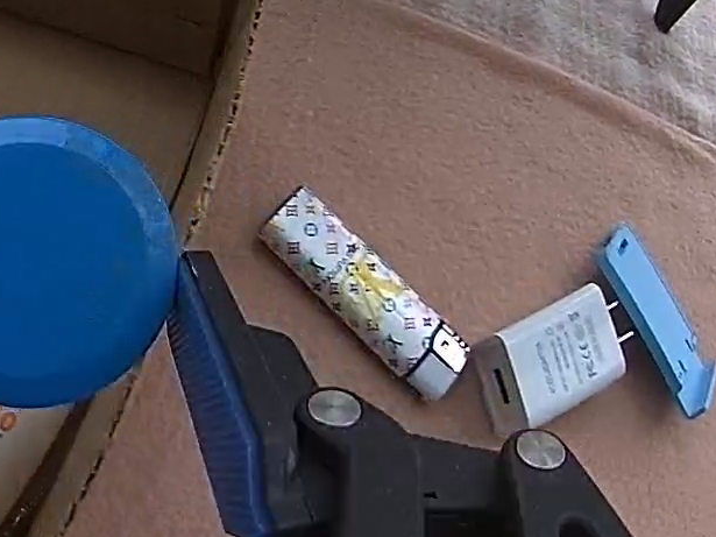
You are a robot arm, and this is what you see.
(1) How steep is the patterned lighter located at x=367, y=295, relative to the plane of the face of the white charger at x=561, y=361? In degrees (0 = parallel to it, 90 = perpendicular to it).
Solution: 1°
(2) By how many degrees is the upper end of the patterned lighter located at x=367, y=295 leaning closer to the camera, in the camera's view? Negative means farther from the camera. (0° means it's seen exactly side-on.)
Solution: 5
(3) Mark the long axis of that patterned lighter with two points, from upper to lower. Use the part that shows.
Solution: x=280, y=206 and x=451, y=385
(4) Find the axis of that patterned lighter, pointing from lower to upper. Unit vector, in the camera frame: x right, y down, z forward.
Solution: (-0.70, -0.71, -0.06)
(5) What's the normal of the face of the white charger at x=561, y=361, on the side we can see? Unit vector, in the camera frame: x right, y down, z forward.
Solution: (0.34, -0.28, -0.90)
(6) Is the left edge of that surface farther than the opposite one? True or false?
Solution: False
